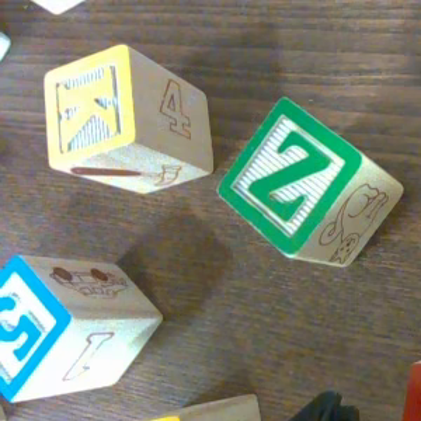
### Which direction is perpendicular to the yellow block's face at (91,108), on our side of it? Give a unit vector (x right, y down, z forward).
x=-0.63, y=-0.20, z=-0.75

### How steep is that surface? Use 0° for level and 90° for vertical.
1 degree

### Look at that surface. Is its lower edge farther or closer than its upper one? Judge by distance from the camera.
closer

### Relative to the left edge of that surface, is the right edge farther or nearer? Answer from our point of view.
nearer

